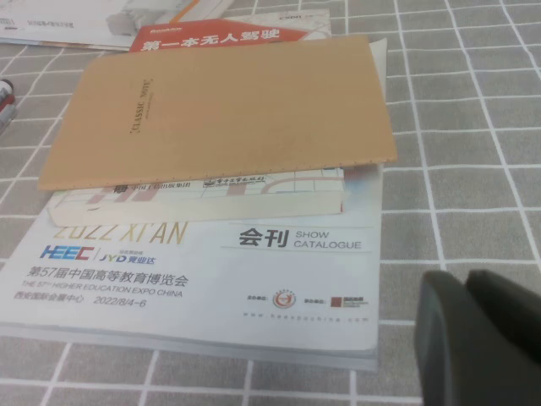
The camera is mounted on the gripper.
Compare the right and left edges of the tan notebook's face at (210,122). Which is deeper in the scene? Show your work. Normal (right, down, forward): [-0.11, -0.66, -0.75]
Result: Left
